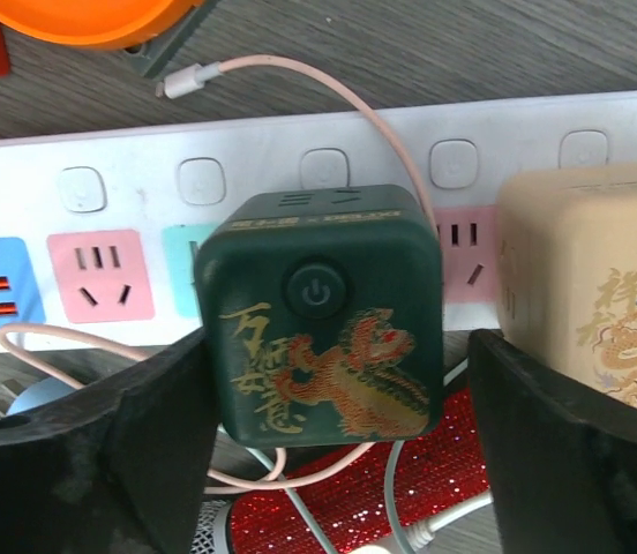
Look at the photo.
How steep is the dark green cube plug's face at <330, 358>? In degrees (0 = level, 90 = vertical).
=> 2°
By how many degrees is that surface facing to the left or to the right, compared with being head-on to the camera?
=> 4° left
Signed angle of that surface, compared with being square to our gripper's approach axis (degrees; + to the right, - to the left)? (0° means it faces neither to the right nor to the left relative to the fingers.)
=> -1
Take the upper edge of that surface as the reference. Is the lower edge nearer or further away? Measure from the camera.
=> Further away
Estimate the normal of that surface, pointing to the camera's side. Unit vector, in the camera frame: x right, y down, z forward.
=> (-0.09, 0.29, -0.95)
